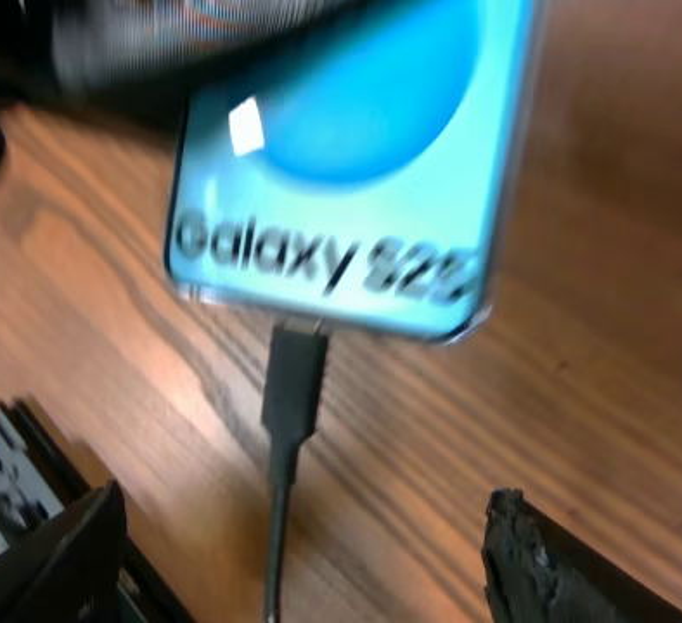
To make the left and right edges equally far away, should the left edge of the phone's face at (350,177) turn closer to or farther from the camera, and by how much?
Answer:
turn it closer to the camera by 20°
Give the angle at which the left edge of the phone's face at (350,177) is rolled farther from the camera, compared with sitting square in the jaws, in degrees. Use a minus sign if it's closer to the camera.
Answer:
24
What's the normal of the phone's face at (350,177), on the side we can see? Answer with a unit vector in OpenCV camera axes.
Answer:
(-0.35, 0.05, -0.94)
